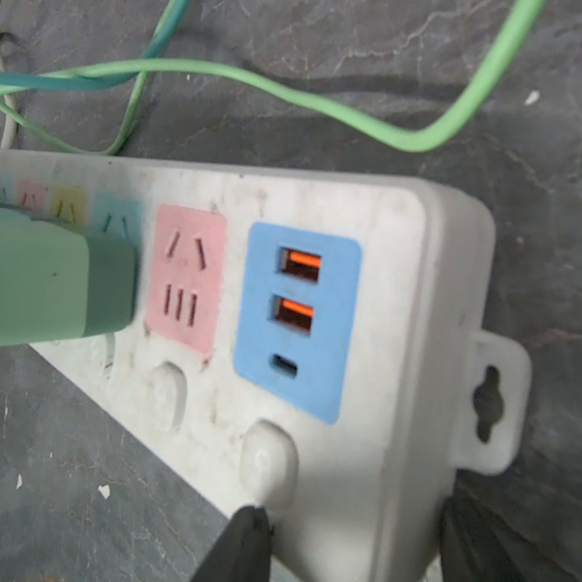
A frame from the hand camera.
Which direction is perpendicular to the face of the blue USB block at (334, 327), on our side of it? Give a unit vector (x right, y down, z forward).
(-0.71, -0.01, -0.71)
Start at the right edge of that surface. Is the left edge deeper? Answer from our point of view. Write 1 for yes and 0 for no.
1
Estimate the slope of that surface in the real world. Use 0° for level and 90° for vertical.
1°
